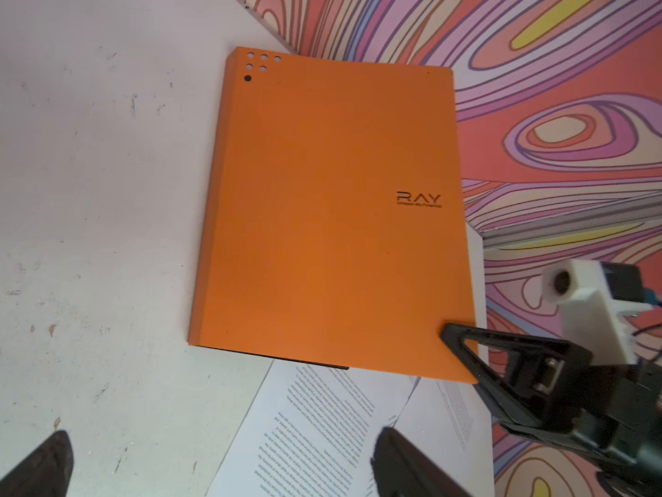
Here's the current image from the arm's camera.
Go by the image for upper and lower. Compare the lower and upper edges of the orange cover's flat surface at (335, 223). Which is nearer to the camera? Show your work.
Normal (right, down, forward): (0.29, -0.29, -0.91)
Result: Lower
